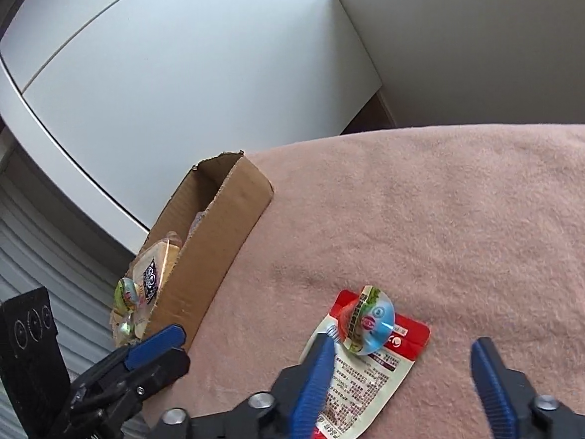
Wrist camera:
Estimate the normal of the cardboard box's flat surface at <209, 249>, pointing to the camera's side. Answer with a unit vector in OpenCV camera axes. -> (0.70, 0.16, -0.69)
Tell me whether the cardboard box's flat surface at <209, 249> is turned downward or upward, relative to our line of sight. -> Down
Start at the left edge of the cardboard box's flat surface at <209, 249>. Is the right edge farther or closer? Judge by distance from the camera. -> Farther
